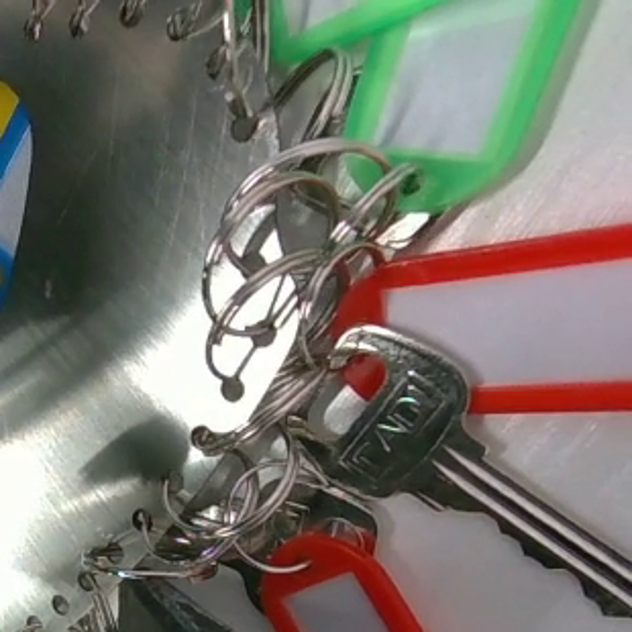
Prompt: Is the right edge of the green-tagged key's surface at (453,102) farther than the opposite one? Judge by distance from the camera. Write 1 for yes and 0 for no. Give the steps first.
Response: Normal (right, down, forward): x=-0.35, y=0.02, z=-0.94
Result: 0

